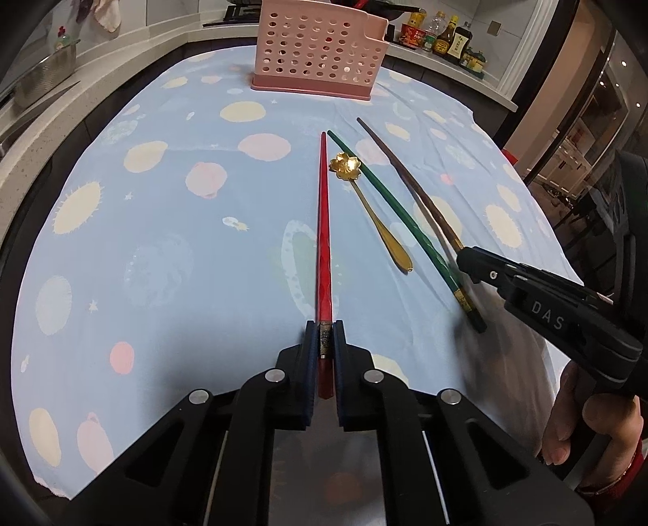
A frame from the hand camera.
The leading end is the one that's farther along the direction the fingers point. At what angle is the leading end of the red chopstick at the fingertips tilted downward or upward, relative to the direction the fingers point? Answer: 40 degrees upward
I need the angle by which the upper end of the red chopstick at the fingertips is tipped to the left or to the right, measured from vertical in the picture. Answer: 0 degrees
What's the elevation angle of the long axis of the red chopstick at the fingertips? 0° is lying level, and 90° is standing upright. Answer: 4 degrees
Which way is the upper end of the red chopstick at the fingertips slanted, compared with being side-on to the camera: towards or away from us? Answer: away from us
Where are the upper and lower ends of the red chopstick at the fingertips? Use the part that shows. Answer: x=323, y=132 and x=324, y=399
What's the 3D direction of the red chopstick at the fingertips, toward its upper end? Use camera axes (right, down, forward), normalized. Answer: x=0.00, y=-0.83, z=0.56
